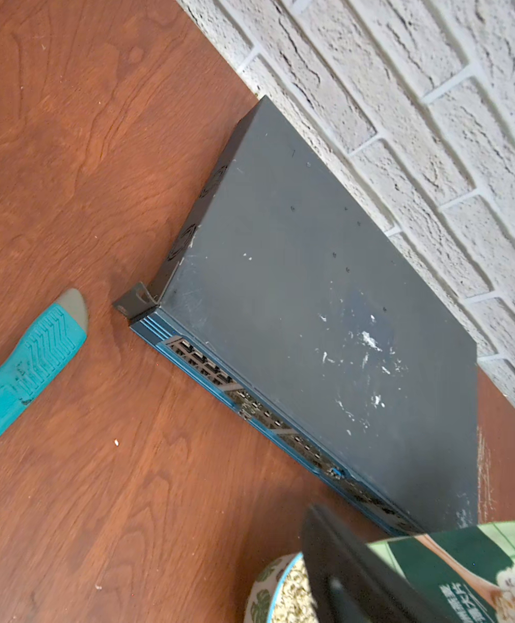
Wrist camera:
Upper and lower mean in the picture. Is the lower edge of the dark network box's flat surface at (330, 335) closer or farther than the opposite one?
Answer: Closer.
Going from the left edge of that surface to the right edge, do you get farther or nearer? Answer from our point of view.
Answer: Farther.
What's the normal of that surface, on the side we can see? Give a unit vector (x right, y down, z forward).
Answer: x=0.70, y=-0.26, z=-0.67
